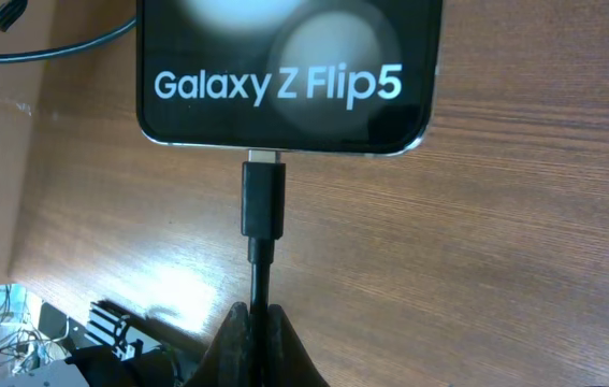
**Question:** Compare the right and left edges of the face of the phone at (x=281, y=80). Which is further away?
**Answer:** Left

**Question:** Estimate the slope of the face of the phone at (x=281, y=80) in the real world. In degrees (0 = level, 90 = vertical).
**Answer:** 18 degrees

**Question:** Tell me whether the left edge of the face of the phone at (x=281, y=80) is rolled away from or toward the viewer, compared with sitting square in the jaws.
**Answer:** Away

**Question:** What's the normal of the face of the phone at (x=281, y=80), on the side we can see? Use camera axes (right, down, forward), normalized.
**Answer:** x=-0.19, y=0.11, z=-0.98

